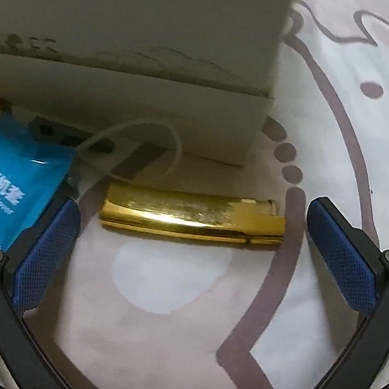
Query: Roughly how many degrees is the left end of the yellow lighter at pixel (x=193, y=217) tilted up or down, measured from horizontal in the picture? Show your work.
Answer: Ends: left (x=101, y=202); right (x=285, y=224)
Result: up by 7 deg
